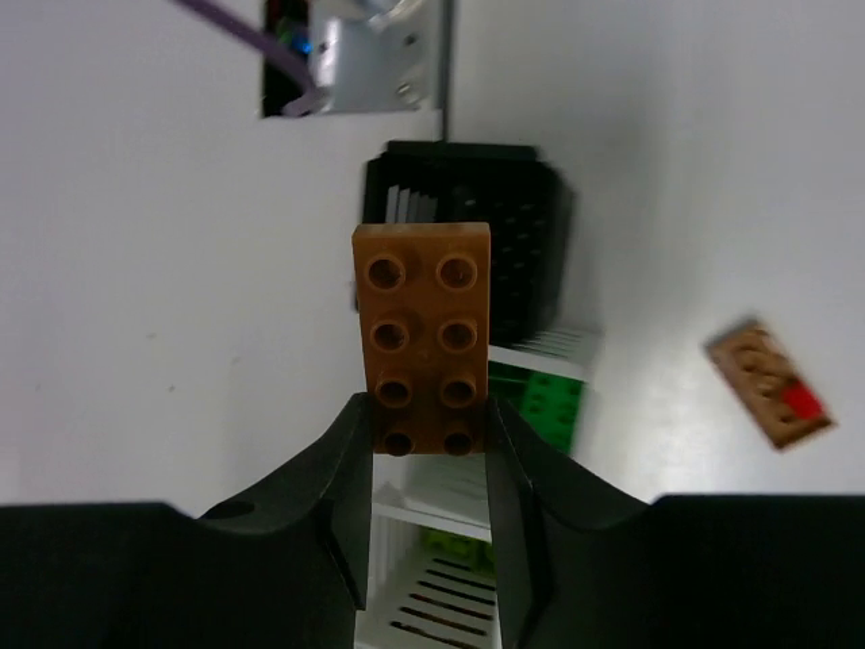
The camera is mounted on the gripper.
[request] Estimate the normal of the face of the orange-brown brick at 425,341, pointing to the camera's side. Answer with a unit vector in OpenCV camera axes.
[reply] (-0.03, 0.44, -0.90)
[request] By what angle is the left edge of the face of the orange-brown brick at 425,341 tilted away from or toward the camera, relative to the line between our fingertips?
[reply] away from the camera by 1 degree
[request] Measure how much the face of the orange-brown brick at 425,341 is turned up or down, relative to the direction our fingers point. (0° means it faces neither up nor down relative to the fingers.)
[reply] up by 22 degrees
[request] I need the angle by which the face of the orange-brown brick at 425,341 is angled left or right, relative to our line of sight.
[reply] left by 3 degrees
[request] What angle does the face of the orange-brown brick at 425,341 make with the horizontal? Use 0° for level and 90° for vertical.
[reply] 26 degrees
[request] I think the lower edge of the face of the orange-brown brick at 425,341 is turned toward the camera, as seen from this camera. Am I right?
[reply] no
